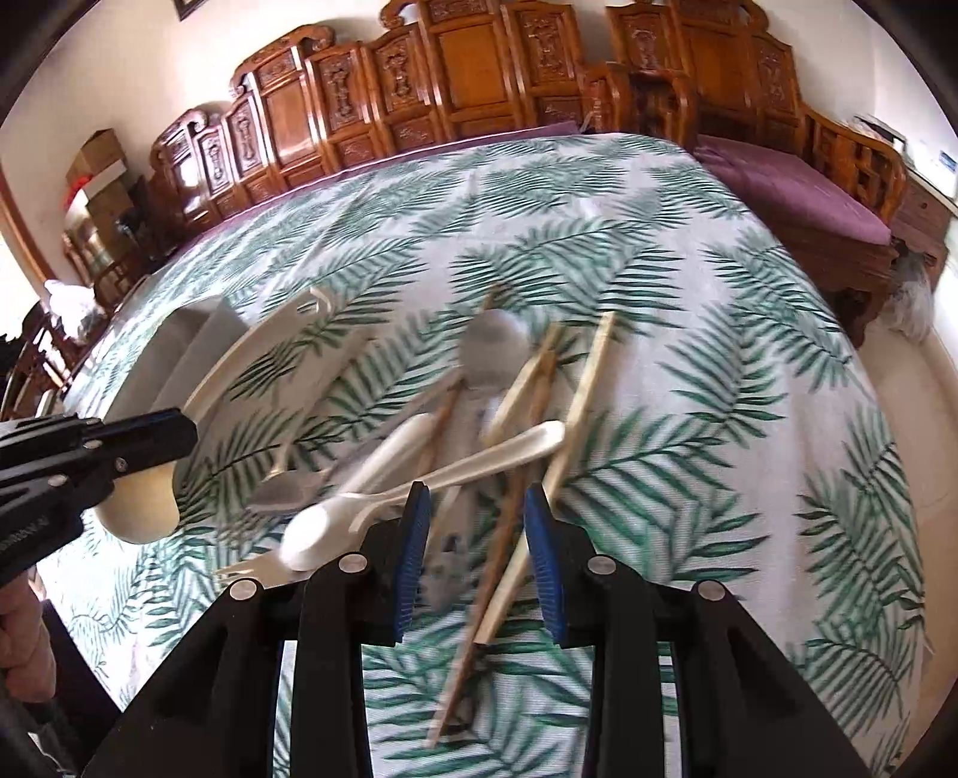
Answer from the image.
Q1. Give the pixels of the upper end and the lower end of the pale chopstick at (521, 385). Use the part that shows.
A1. (558, 324) and (484, 447)

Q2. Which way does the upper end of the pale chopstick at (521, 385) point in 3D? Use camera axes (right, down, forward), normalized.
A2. [0.50, -0.75, 0.44]

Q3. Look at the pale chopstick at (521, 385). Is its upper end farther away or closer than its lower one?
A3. Farther away

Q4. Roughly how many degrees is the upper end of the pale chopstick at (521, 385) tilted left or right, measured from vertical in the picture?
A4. Right by 31 degrees

